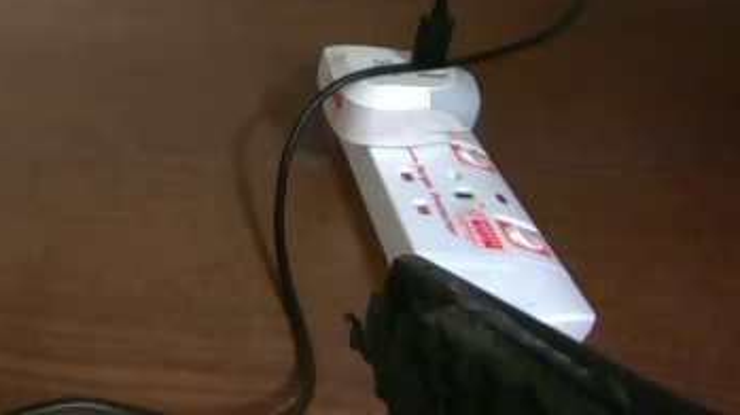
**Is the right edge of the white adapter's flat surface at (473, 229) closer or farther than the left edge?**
Farther.

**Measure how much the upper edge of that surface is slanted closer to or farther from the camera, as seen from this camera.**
49° farther.

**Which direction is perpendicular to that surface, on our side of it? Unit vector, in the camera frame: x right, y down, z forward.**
[0.28, -0.72, -0.63]

